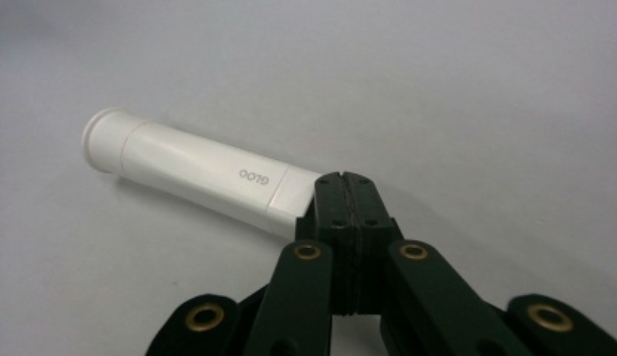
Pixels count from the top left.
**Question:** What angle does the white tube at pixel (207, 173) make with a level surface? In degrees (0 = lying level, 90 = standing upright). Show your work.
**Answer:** Ends: right (308, 208); left (84, 131)
Axis, left to right (right, down, forward): (0.93, 0.30, -0.22)
Up: (-0.13, -0.51, -0.85)
Result: 5 deg

